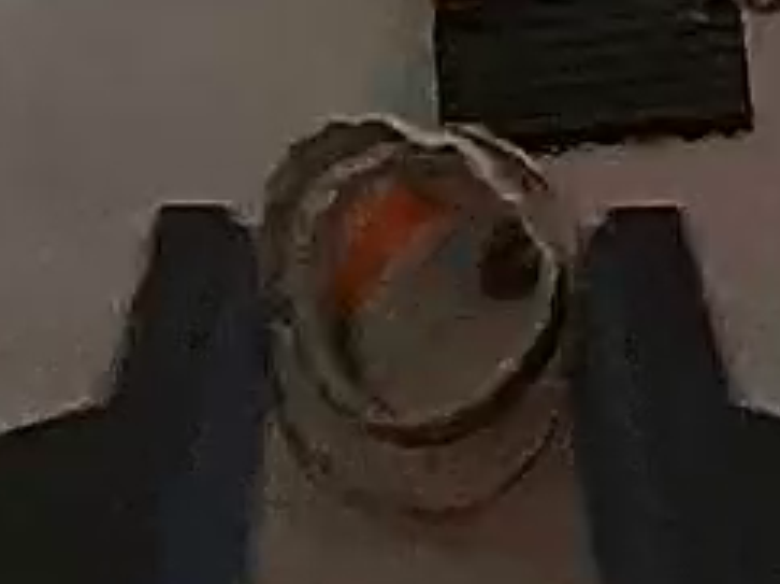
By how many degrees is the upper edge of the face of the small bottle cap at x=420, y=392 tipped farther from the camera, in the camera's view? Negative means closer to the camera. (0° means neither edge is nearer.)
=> -3
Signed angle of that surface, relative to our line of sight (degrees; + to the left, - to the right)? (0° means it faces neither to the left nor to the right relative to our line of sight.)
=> 8
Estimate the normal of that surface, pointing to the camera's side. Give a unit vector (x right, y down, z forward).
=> (-0.16, -0.01, -0.99)
